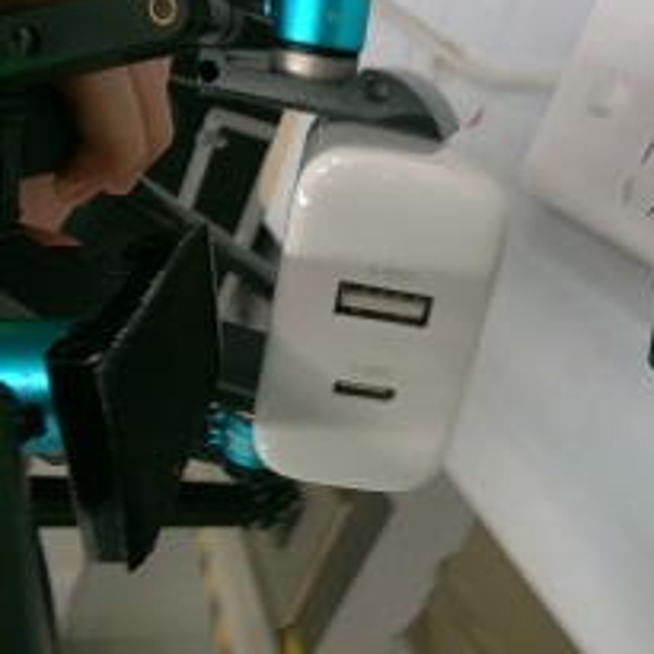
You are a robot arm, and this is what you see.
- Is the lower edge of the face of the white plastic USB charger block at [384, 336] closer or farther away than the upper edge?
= farther away
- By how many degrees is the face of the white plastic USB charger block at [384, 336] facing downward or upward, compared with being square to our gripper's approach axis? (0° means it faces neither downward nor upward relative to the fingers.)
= 2 degrees downward
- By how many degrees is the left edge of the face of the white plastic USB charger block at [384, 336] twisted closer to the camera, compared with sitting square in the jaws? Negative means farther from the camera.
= -4
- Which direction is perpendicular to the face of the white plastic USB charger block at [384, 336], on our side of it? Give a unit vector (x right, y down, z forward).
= [-0.12, 0.40, -0.91]
